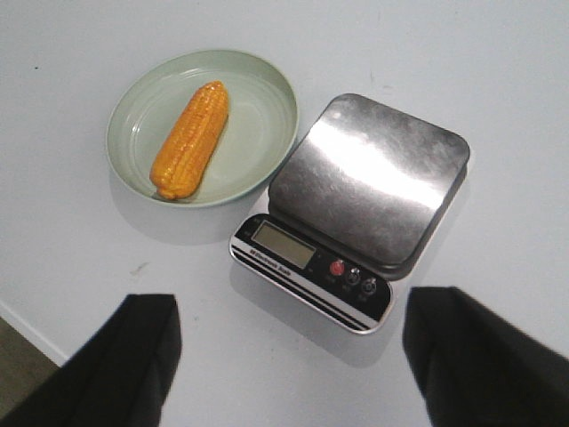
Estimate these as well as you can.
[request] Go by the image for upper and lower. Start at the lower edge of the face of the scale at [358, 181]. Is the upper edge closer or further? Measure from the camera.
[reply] Further.
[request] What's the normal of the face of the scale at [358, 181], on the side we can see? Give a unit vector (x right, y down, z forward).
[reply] [-0.11, -0.44, -0.89]
